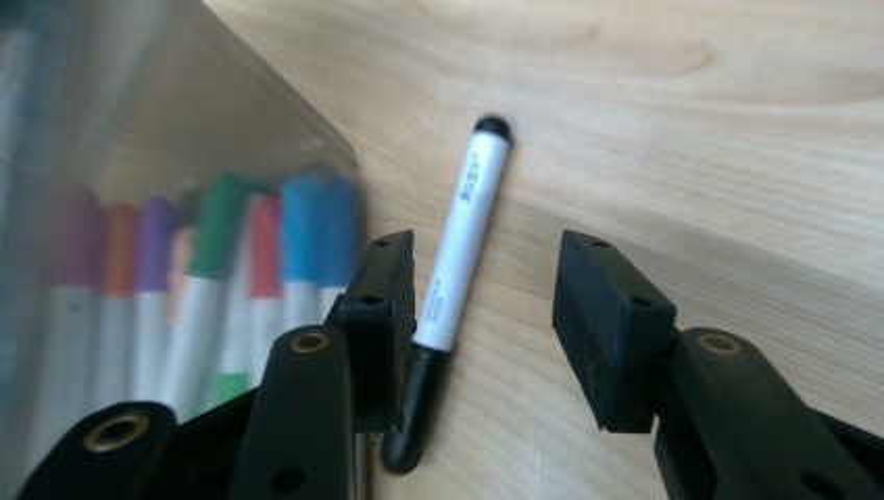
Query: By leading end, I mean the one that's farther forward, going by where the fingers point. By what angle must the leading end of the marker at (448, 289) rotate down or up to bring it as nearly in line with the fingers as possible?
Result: Turn it 68 degrees down
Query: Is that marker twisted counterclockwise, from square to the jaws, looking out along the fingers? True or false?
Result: False
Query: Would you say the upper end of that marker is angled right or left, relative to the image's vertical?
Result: Right
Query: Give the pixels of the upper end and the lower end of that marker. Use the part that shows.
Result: (492, 116) and (401, 474)
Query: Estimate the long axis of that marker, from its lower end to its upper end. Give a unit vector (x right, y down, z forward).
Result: (0.25, -0.97, 0.08)
